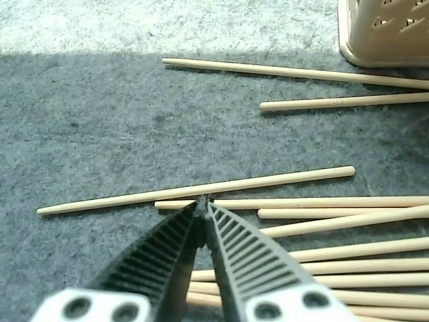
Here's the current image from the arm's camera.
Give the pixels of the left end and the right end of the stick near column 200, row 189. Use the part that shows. column 37, row 211 and column 354, row 169
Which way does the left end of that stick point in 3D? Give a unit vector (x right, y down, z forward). (-0.99, 0.14, 0.09)
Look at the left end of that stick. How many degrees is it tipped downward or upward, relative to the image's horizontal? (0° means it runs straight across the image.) Down by 7 degrees.
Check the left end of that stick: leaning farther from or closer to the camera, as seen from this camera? Farther.
